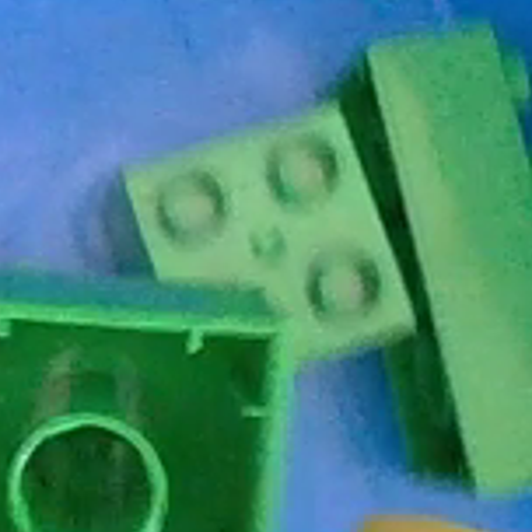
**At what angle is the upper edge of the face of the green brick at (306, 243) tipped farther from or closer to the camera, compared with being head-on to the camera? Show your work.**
Normal (right, down, forward): (0.15, -0.04, -0.99)
Result: 3° farther

